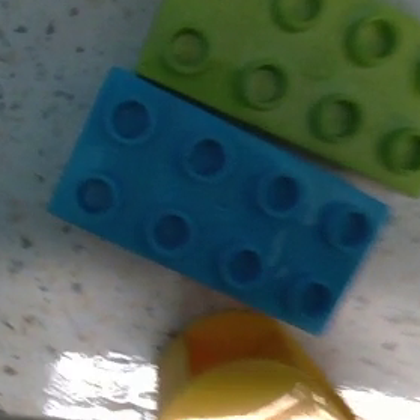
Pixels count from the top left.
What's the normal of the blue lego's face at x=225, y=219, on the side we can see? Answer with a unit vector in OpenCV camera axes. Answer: [0.08, 0.12, -0.99]
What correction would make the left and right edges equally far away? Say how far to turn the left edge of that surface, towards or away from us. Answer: turn it away from us by 6°
